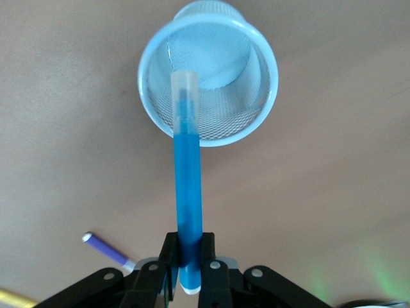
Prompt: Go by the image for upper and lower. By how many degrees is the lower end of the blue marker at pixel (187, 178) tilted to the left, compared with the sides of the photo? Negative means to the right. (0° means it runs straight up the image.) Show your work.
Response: Ends: lower (191, 294); upper (184, 71)
Result: -2

